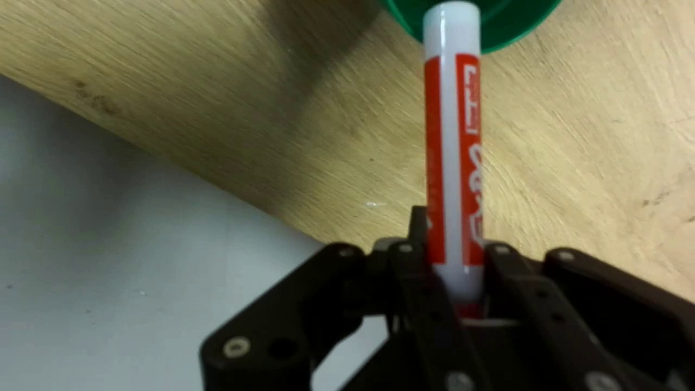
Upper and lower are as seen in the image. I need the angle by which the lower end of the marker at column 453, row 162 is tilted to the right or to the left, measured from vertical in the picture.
to the right by 1°
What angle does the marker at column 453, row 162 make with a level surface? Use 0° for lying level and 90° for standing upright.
38°
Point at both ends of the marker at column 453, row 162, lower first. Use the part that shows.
column 457, row 314 and column 450, row 1
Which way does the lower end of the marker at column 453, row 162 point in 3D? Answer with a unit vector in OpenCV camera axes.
(0.01, 1.00, -0.05)
